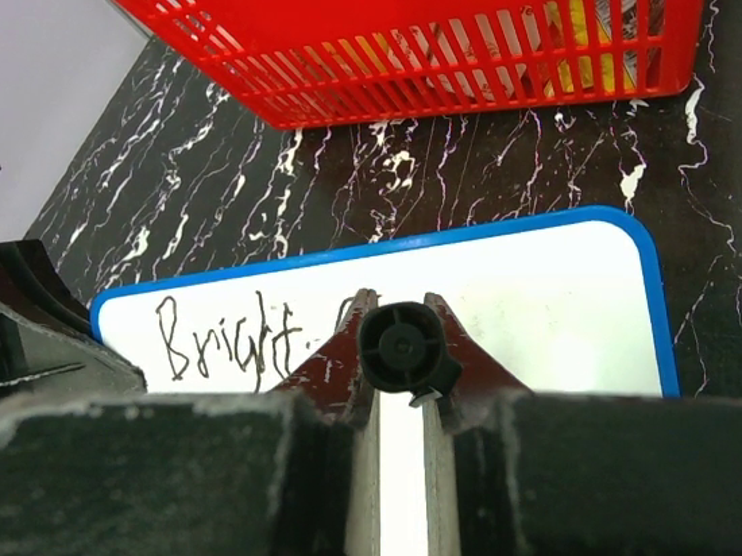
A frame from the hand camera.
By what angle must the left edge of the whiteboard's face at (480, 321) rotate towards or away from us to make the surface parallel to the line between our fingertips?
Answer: Turn it 22 degrees towards us.
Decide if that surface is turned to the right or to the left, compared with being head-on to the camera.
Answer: Left.
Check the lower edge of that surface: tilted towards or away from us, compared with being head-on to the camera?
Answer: Away.
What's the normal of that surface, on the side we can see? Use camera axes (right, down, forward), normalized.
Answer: [-0.45, 0.18, -0.88]
